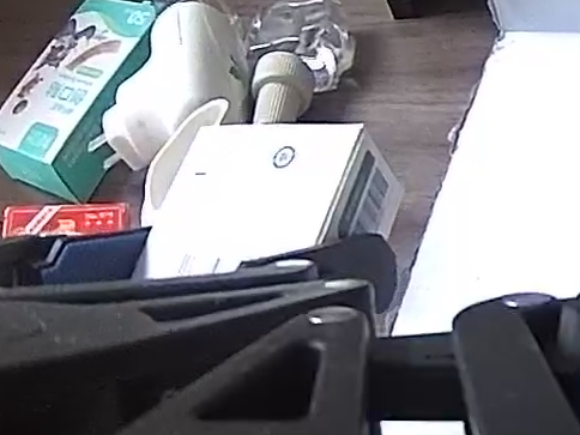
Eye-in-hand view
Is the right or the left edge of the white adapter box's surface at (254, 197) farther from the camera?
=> the left edge
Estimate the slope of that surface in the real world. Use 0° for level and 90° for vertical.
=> 3°
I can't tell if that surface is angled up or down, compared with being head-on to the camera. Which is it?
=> up
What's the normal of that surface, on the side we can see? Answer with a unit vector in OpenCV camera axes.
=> (-0.48, -0.57, -0.67)
